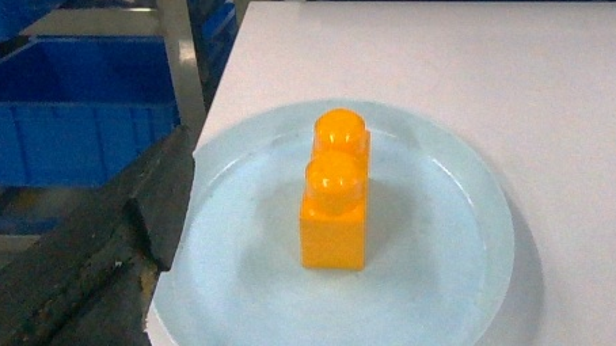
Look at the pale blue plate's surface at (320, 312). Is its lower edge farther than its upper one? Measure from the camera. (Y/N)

N

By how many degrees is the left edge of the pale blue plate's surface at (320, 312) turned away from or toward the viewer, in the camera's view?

4° away from the viewer.

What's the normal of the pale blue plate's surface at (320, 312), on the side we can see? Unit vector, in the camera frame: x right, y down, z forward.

x=-0.07, y=-0.69, z=-0.72

